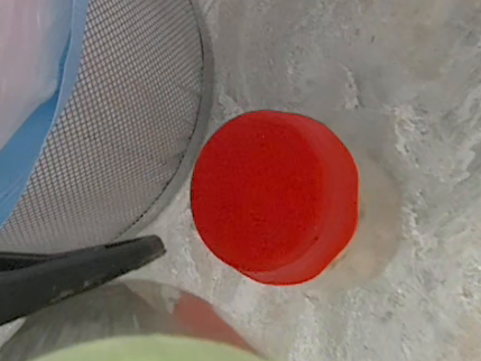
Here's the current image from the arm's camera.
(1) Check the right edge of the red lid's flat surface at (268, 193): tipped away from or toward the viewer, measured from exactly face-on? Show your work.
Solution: Normal (right, down, forward): [-0.33, -0.09, -0.94]
Result: Toward
